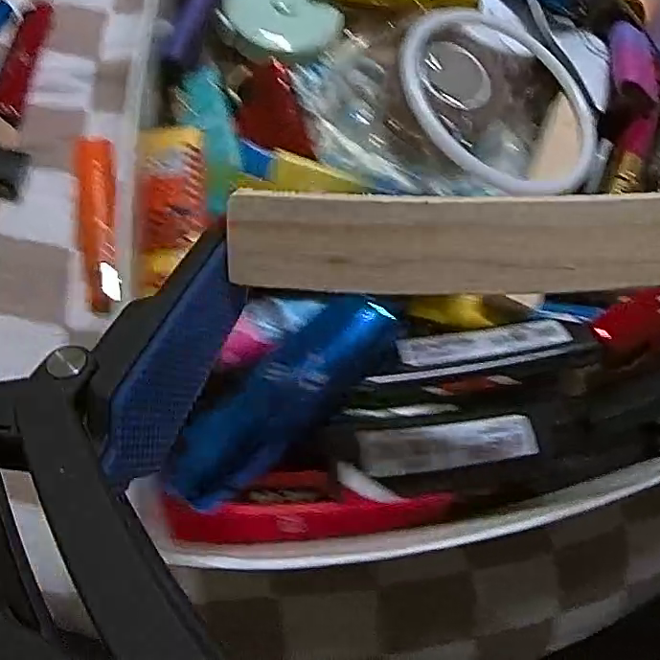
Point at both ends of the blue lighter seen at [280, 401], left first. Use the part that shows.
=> [177, 494] and [382, 302]
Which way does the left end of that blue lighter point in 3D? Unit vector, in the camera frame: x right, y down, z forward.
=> (-0.70, 0.68, -0.21)
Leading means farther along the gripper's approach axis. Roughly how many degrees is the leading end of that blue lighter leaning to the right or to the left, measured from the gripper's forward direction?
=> right by 39 degrees
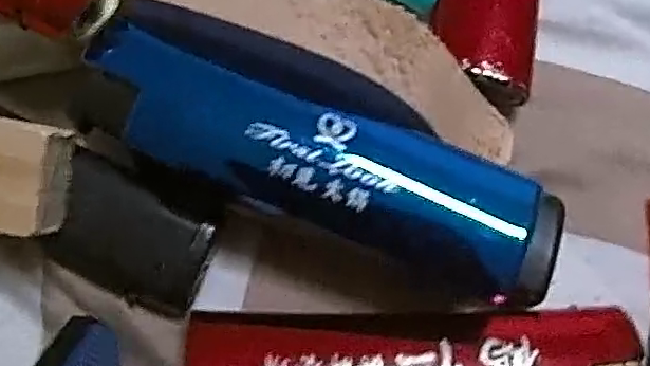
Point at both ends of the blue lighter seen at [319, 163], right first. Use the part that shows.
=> [558, 262] and [82, 61]
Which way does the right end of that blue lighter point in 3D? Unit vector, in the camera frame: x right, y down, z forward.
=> (0.92, 0.39, -0.03)
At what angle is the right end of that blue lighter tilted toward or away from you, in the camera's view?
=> toward by 3 degrees
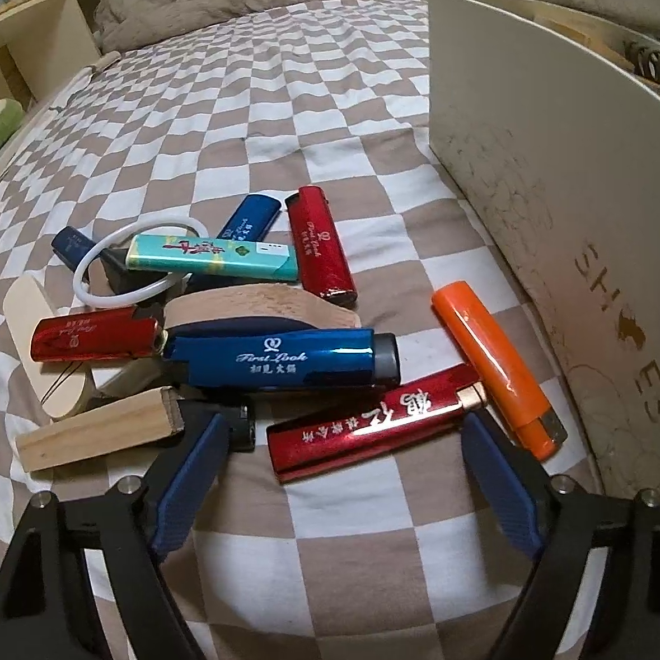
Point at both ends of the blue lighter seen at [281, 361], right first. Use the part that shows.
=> [399, 355] and [164, 365]
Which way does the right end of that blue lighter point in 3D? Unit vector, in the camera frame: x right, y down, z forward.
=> (1.00, -0.06, -0.06)
